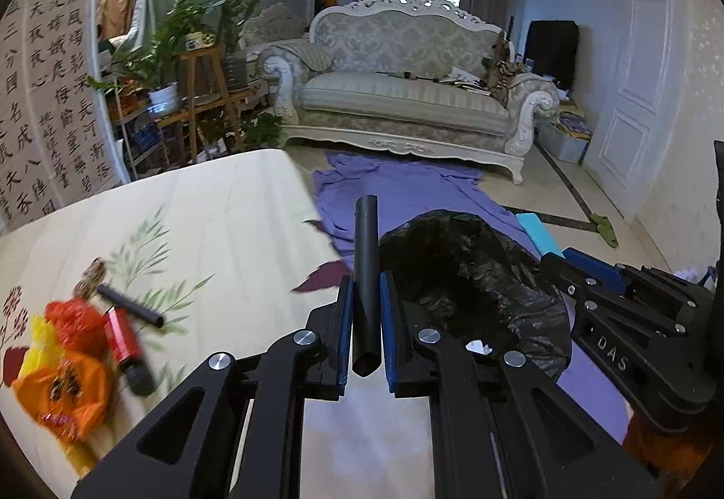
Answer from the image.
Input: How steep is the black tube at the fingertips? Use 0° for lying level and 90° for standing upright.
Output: 8 deg.
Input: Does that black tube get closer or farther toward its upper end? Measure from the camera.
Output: Farther.
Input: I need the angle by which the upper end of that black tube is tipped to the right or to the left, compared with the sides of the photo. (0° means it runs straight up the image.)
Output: 0 deg.
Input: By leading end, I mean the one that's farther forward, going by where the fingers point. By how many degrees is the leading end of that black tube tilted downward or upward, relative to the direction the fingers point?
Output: Upward by 31 deg.
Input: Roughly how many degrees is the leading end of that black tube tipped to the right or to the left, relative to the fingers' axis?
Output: To the right by 1 deg.
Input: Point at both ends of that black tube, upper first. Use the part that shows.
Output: <367, 195> and <366, 376>
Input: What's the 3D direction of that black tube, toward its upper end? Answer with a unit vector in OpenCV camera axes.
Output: [0.01, -0.80, 0.60]
